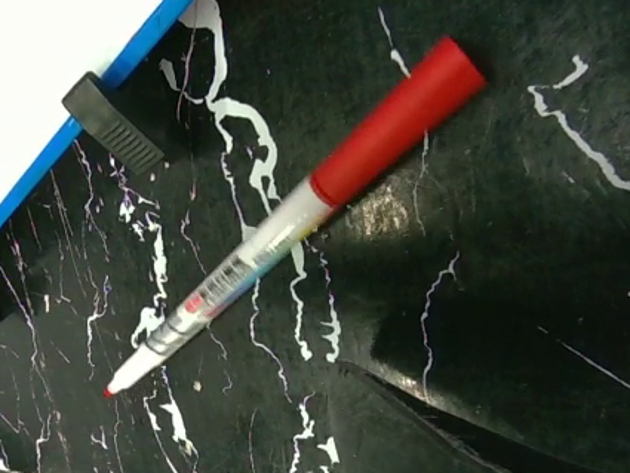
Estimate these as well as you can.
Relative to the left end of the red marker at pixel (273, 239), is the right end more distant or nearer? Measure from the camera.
Nearer
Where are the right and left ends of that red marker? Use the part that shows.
(468, 57) and (106, 395)
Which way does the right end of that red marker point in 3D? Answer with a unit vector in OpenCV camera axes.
x=0.66, y=-0.59, z=-0.47
